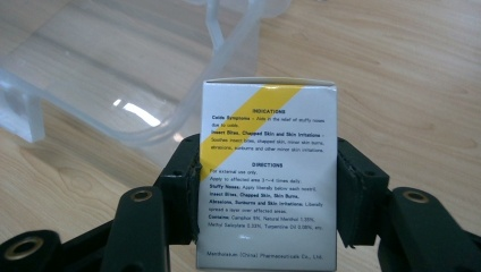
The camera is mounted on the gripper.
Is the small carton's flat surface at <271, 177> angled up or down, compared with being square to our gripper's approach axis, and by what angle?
23° up
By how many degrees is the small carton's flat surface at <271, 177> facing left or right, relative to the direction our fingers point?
2° left
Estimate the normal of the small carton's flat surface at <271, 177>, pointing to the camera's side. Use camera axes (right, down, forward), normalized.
(-0.03, -0.10, -0.99)
